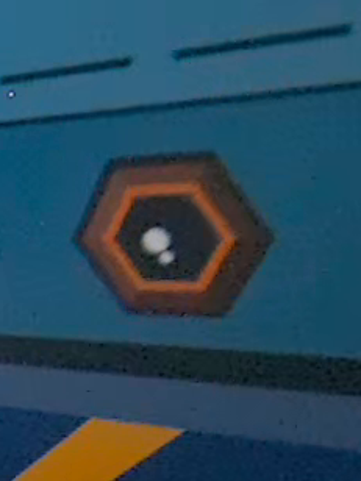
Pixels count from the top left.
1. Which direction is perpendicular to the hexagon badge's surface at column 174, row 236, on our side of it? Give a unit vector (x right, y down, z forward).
x=-0.59, y=0.49, z=-0.64
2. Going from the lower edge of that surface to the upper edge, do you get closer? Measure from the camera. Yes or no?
yes
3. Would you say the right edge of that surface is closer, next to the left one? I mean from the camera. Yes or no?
yes
